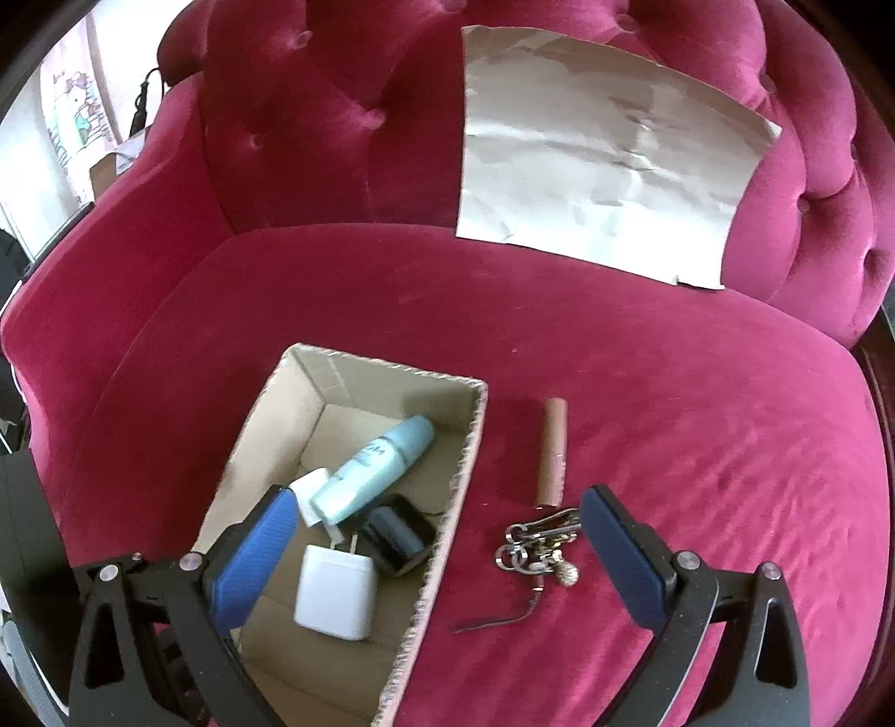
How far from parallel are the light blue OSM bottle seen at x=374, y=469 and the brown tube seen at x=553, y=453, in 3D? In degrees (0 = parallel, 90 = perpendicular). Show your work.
Ends: right x=430, y=421; left x=319, y=516
Axis, left to right (right, down, forward): [0.62, -0.46, 0.63]
Other ends: upper x=556, y=398; lower x=549, y=508
Other axis, lower to upper: [0.17, -0.83, 0.53]
Result: 34 degrees
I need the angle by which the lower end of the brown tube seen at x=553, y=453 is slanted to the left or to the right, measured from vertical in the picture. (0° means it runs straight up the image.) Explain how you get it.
Ends: lower x=549, y=508; upper x=556, y=398
Result: 4 degrees to the left
